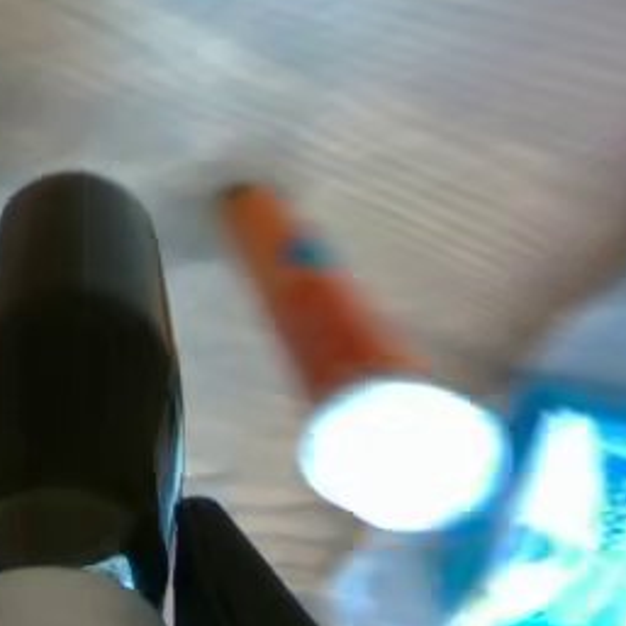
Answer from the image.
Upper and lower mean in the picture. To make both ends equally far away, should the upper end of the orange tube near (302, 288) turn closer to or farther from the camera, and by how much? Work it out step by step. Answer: Ends: upper (237, 184); lower (371, 399)
Axis, lower to upper (right, down, forward): (-0.27, -0.47, 0.84)
Result: Turn it 61° closer to the camera.
